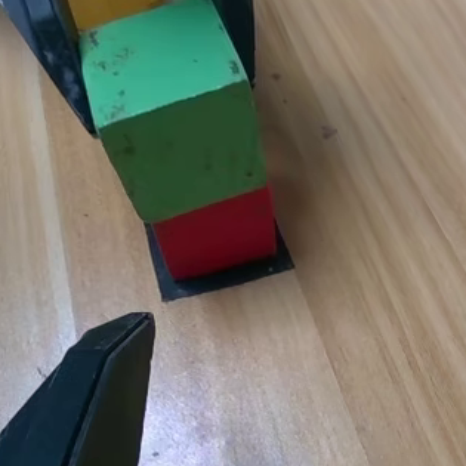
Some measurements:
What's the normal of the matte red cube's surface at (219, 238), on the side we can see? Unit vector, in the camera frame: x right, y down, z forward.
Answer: x=0.24, y=0.76, z=-0.61
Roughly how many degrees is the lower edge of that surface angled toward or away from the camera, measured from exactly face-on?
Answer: 52° away
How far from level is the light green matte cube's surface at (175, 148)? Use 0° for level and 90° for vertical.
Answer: 88°
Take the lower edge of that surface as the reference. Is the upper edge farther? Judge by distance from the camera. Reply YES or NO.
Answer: NO
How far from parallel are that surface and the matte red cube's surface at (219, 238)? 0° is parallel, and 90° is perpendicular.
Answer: 2°
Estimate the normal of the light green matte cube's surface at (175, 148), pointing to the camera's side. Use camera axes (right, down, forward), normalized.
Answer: x=0.25, y=0.74, z=-0.62
